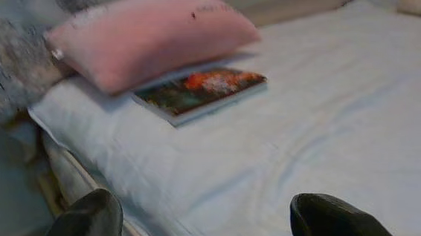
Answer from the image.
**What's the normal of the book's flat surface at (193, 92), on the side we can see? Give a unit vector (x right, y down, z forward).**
x=-0.06, y=-0.89, z=-0.45

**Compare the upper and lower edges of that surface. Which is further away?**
the upper edge

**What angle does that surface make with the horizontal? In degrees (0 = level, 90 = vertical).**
1 degree

